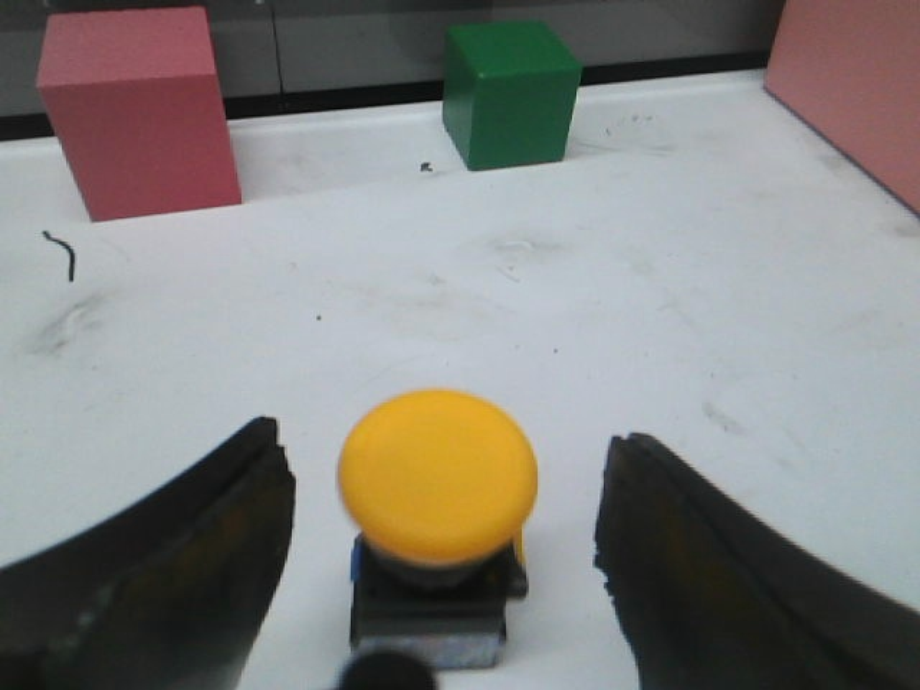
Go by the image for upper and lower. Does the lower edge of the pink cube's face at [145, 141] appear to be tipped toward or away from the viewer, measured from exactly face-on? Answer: away
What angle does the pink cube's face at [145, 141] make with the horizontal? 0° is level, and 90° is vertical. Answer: 88°
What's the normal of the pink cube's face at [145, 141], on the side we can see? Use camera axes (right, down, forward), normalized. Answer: [0.29, 0.75, -0.59]
